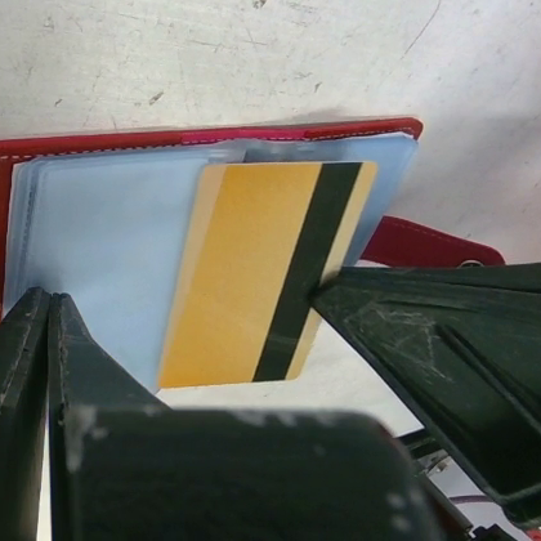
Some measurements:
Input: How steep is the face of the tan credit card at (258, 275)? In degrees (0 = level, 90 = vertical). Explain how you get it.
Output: Normal (right, down, forward): (0.43, 0.58, -0.70)
Up: (0.61, 0.63, -0.49)
Result: 16 deg
